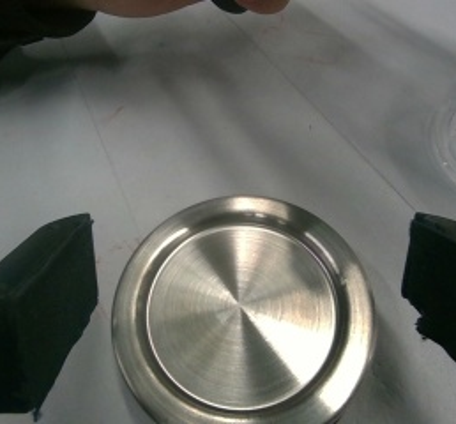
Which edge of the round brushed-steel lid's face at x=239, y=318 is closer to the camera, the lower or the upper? lower
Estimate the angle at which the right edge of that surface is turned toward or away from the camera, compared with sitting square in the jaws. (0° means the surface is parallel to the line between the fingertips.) toward by 7°
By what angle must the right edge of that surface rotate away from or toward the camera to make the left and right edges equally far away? turn it away from the camera by 3°
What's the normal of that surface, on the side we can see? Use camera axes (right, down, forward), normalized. [-0.08, -0.52, -0.85]
